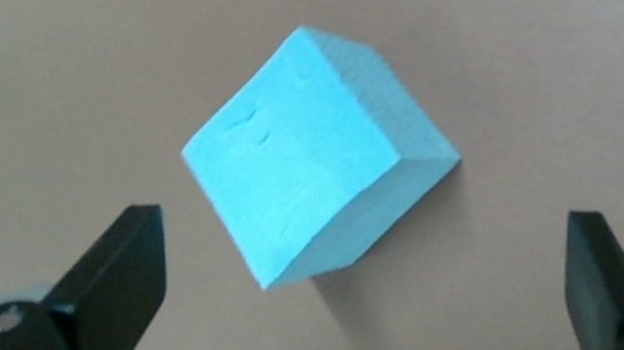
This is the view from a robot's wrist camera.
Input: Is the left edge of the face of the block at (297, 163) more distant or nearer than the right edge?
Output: more distant
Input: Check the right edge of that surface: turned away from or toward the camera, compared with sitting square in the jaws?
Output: toward the camera
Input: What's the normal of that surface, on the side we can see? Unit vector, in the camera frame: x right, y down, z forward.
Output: [-0.49, 0.00, -0.87]
